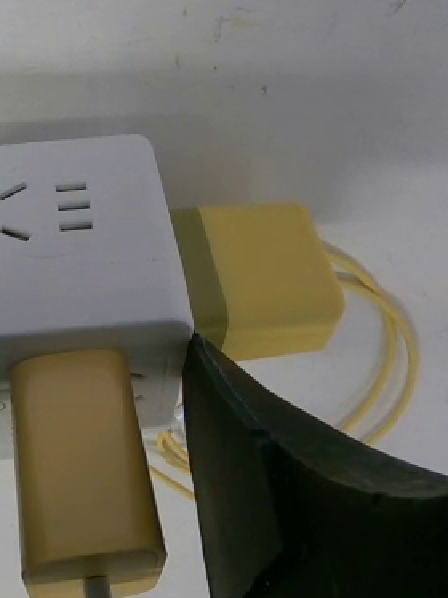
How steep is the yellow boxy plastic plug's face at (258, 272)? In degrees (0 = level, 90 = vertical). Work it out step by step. Normal (right, down, forward): [0.16, -0.51, -0.84]
Up: [0.23, 0.56, -0.79]
Result: 65°
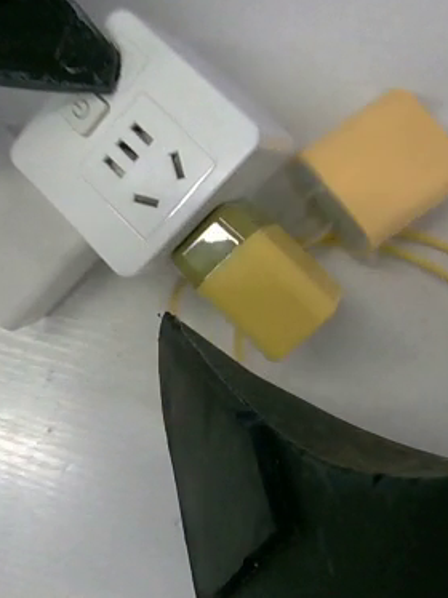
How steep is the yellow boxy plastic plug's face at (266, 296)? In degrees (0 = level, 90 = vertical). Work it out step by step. Normal (right, down, forward): [-0.12, 0.19, -0.97]
Up: [0.04, -0.03, -1.00]
Result: 16°
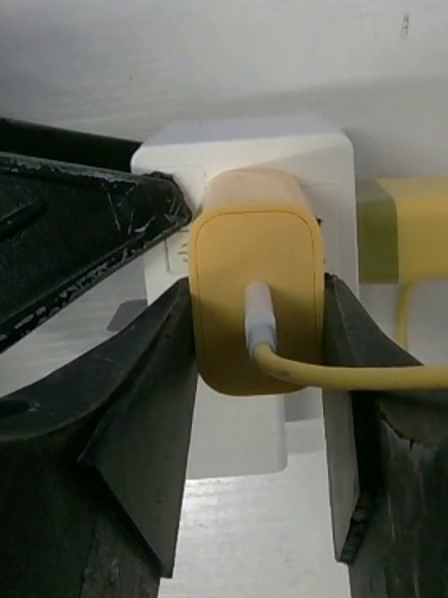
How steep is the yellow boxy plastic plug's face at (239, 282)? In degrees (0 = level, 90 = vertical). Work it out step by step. Normal (right, down, forward): [-0.03, 0.27, -0.96]
Up: [-0.15, 0.07, -0.99]
Result: 13°
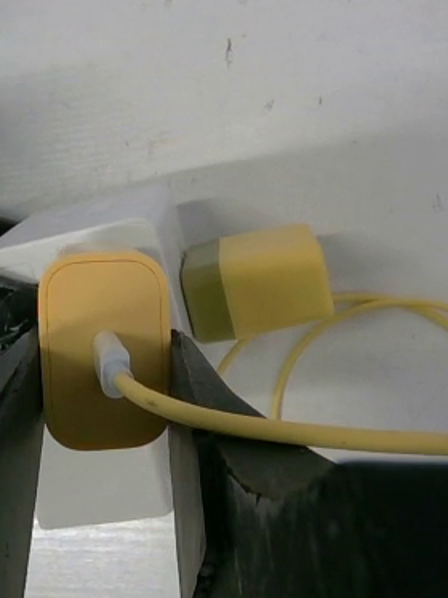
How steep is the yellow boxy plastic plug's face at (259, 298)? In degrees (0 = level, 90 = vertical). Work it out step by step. Normal (right, down, forward): [0.00, 0.28, -0.96]
Up: [-0.10, -0.01, -1.00]
Result: 18°
